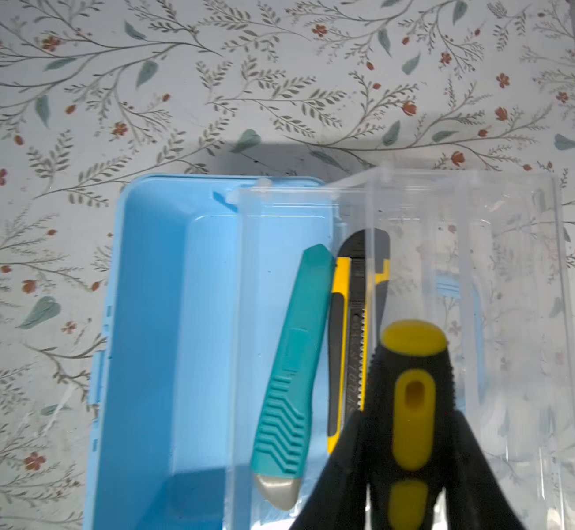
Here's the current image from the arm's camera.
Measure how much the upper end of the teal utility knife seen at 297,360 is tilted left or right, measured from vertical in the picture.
11° right
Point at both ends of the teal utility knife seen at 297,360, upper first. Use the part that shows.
320,244 and 269,511
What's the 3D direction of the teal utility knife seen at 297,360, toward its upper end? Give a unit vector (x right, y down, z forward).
x=0.20, y=-0.97, z=0.14
